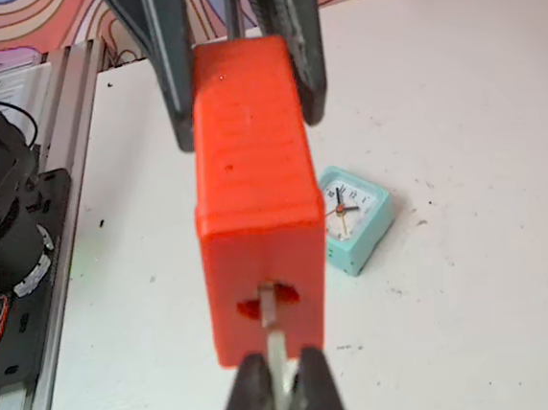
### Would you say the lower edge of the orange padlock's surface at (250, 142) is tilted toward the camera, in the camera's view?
yep

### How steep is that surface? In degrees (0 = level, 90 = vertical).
9 degrees

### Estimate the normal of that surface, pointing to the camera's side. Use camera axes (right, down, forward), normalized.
[-0.07, -0.61, -0.79]

